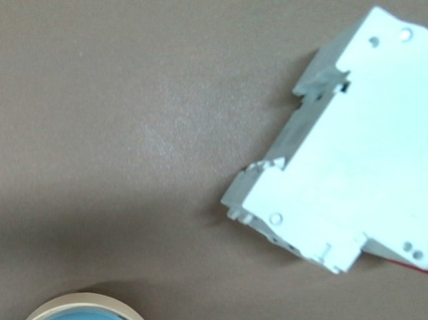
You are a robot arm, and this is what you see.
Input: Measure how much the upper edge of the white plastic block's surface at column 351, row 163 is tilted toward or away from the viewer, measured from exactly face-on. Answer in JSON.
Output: {"direction": "away", "degrees": 2}
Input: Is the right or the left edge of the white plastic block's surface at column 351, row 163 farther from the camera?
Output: Right.
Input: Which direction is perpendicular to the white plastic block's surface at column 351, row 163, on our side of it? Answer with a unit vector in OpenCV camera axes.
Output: [0.18, -0.05, -0.98]
